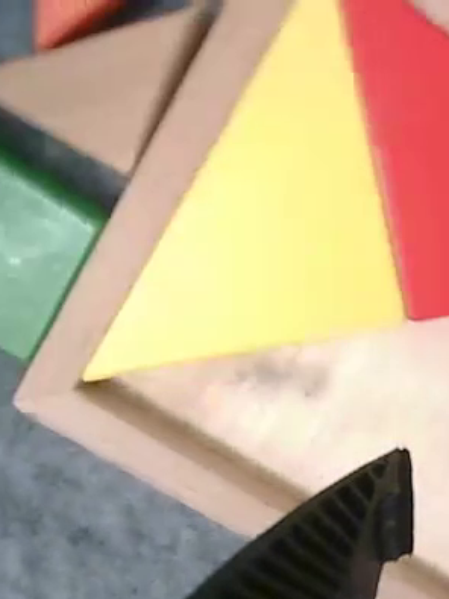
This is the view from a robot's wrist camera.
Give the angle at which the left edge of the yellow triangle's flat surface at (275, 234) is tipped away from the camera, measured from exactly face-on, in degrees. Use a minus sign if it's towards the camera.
10
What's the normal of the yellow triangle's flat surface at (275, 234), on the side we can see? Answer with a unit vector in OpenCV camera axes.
[-0.23, 0.22, -0.95]
